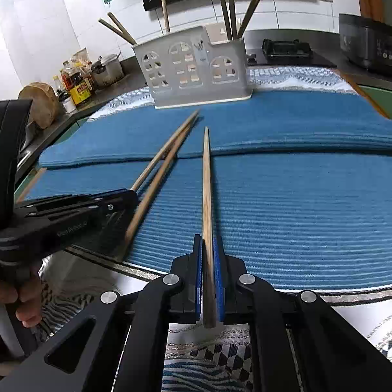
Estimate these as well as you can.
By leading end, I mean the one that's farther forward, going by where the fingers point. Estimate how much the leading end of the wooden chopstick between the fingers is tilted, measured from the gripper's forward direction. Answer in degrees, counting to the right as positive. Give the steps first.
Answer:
Ends: upper (206, 127); lower (209, 328)
Axis, lower to upper (right, down, forward): x=0.03, y=-0.68, z=0.74
Fingers: x=0.04, y=-0.28, z=0.96
Result: 0
